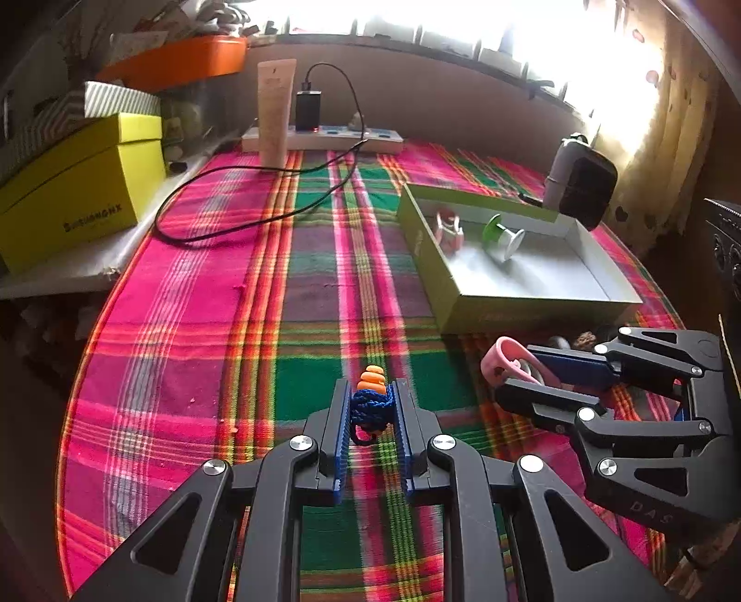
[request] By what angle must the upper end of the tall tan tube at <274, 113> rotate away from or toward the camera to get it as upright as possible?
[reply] turn it 6° toward the camera
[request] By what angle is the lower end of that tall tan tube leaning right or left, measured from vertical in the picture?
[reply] 2° left
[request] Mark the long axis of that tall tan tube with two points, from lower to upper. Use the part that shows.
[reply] <274, 168> and <278, 59>
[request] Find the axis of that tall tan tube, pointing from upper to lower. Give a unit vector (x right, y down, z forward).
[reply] (-0.12, 0.74, 0.66)
